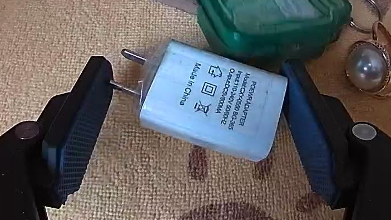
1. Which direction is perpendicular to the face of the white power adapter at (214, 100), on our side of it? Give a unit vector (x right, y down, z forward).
[0.05, -0.25, -0.97]
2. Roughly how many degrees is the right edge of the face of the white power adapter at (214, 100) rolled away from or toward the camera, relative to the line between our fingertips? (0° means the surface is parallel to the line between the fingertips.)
2 deg away from the camera
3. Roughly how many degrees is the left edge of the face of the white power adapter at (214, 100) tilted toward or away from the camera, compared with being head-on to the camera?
6 deg toward the camera
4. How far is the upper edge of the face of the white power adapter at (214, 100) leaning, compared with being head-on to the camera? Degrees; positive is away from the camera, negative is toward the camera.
16
